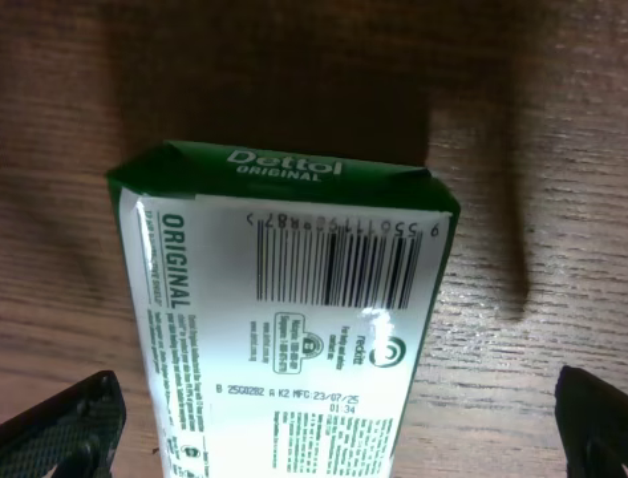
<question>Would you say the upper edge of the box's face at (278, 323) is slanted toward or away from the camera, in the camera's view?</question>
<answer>toward</answer>
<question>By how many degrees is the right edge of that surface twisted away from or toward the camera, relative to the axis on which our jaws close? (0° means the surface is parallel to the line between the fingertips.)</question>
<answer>toward by 1°</answer>
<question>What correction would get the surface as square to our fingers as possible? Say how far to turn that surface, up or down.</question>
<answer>turn it up by 4°</answer>
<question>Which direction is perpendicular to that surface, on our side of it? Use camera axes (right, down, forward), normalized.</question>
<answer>(-0.05, 0.47, -0.88)</answer>
